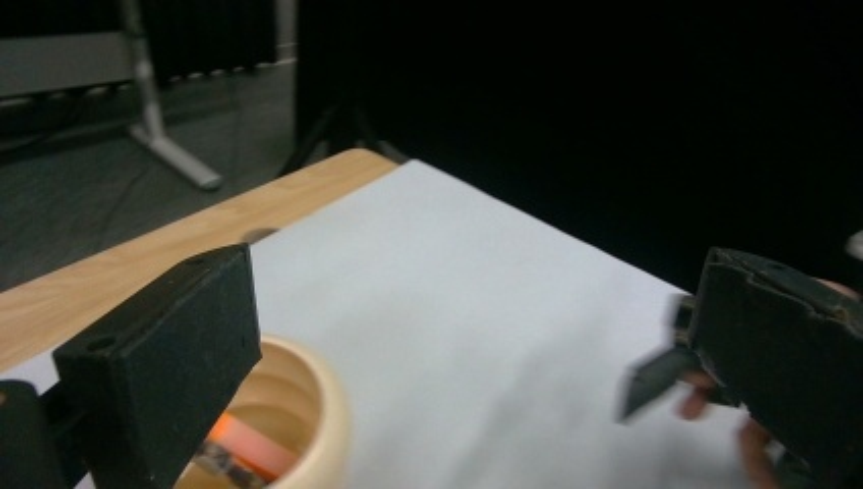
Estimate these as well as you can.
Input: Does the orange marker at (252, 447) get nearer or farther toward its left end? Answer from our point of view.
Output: farther
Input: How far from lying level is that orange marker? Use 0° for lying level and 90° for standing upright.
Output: 7°
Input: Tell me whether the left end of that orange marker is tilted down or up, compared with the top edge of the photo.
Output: up
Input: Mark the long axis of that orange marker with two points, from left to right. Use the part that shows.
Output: (215, 424) and (288, 471)
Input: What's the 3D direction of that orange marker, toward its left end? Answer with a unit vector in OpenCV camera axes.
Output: [-0.87, -0.47, 0.13]
